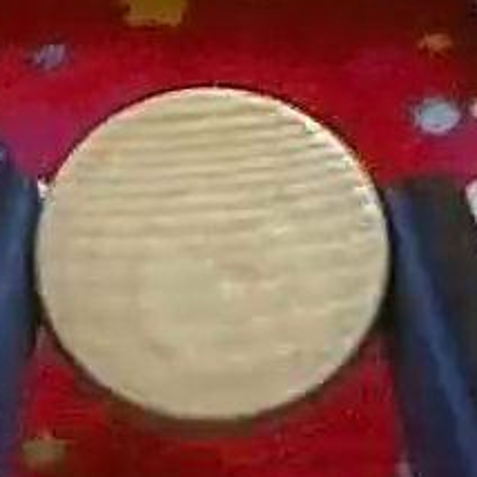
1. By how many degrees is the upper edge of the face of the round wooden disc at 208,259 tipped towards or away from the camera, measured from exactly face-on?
Away from the camera by 17°.
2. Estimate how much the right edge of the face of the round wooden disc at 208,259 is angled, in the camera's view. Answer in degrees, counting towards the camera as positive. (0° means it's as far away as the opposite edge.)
0
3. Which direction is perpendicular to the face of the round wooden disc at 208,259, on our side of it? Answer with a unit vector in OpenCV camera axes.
(0.02, -0.31, -0.95)
